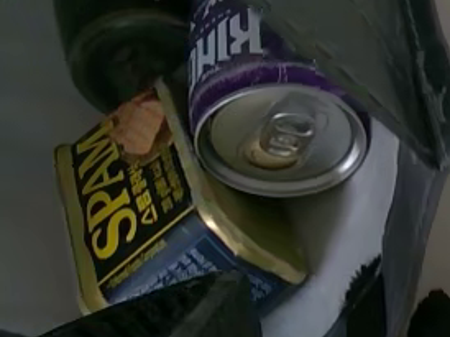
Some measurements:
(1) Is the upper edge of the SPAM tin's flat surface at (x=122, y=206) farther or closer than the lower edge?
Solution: farther
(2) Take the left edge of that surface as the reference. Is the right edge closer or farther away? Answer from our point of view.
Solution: closer
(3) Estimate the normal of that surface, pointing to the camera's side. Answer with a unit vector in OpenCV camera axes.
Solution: x=-0.65, y=-0.47, z=-0.60
